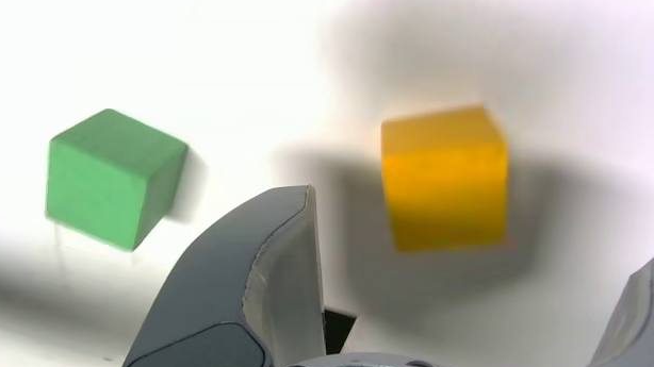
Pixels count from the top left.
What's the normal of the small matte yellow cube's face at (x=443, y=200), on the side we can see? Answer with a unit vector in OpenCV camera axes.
[-0.11, 0.42, -0.90]
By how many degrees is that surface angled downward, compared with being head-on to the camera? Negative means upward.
27
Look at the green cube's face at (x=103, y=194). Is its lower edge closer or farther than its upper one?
Farther.
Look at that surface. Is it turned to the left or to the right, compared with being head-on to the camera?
Left.
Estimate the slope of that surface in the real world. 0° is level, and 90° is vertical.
1 degree.
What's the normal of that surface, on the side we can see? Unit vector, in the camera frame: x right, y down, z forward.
[-0.09, 0.45, -0.89]
